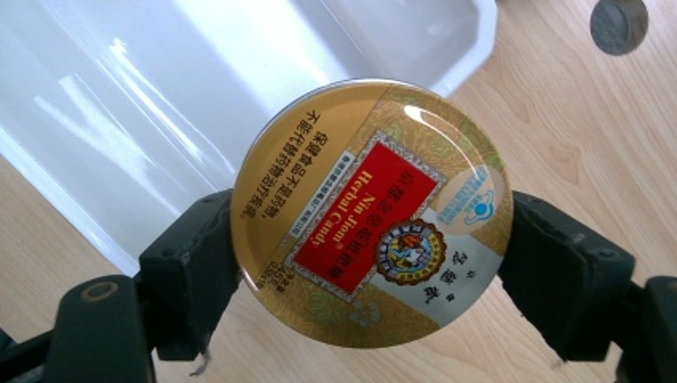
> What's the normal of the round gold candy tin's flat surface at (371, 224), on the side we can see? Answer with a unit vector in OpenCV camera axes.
x=0.01, y=0.21, z=-0.98
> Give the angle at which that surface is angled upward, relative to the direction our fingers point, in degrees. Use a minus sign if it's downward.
6
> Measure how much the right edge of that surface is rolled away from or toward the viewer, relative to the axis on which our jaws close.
0 degrees
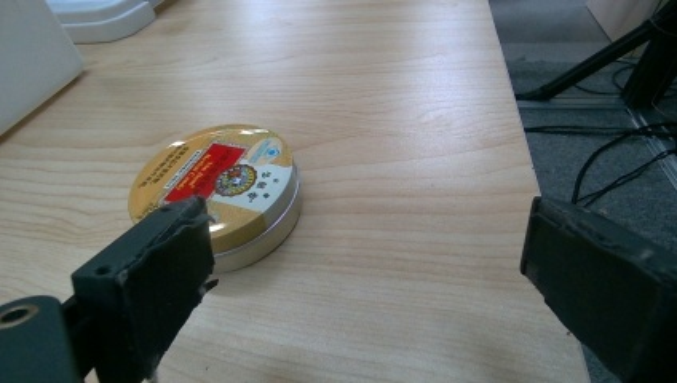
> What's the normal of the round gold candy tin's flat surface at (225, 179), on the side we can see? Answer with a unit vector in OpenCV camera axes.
x=-0.11, y=-0.67, z=-0.73
